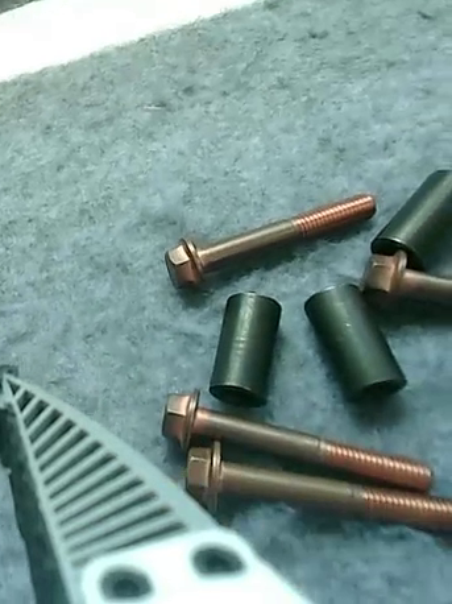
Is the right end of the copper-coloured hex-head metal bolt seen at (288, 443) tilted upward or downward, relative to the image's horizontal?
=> downward
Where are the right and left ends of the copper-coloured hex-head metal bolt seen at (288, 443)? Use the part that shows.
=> (433, 479) and (165, 411)
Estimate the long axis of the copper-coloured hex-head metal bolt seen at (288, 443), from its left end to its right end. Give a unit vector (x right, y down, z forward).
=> (0.98, 0.19, 0.00)
